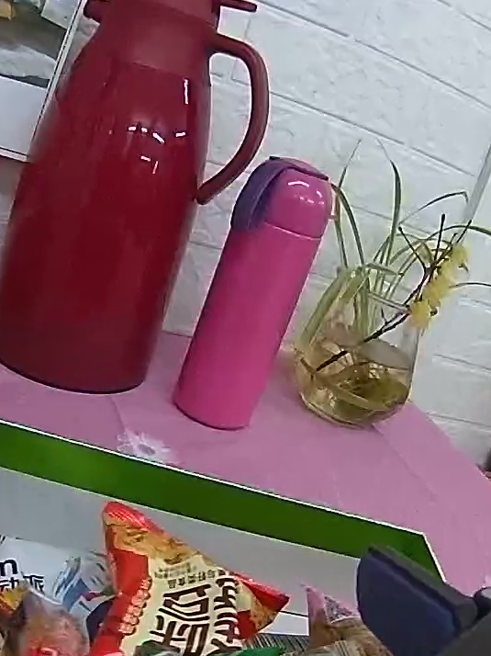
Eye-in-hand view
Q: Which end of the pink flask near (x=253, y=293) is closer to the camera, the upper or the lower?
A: The upper end
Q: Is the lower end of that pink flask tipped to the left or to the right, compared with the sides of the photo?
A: To the left
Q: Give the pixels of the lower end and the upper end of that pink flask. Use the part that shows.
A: (x=206, y=426) and (x=298, y=160)
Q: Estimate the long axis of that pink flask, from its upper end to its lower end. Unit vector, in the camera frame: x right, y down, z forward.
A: [-0.32, 0.89, 0.32]
